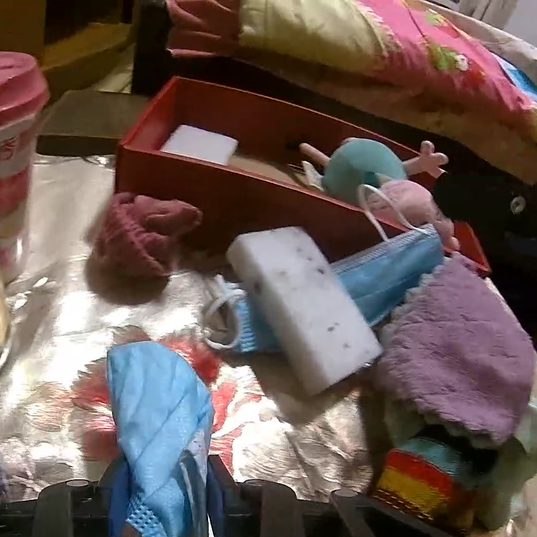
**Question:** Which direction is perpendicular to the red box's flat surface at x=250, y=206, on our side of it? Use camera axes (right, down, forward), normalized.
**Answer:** [-0.05, 0.64, -0.76]

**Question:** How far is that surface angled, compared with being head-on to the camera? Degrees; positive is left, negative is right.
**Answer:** 5

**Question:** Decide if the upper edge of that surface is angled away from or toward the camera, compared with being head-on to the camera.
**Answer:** Toward.

